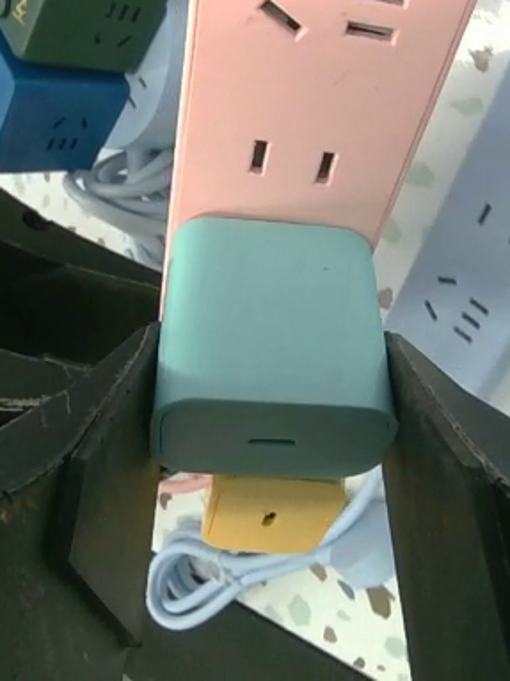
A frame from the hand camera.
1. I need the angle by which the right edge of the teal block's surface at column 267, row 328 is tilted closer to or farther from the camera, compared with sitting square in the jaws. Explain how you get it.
Normal (right, down, forward): x=0.09, y=-0.57, z=-0.82
Line between the fingertips: x=1.00, y=0.00, z=-0.04
Result: 7° farther
